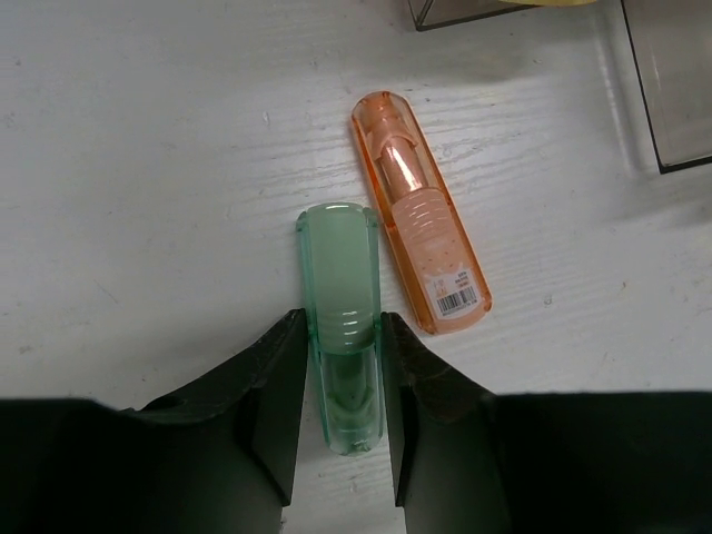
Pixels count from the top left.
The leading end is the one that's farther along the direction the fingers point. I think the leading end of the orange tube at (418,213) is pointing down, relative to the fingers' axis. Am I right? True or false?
False
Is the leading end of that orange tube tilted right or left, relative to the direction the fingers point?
Left
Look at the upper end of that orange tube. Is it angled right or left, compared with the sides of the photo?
Left
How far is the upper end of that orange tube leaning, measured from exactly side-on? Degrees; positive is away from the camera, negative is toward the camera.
4
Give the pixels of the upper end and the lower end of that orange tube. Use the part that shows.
(371,93) and (462,328)
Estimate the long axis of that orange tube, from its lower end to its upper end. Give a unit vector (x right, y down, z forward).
x=-0.36, y=-0.93, z=0.01
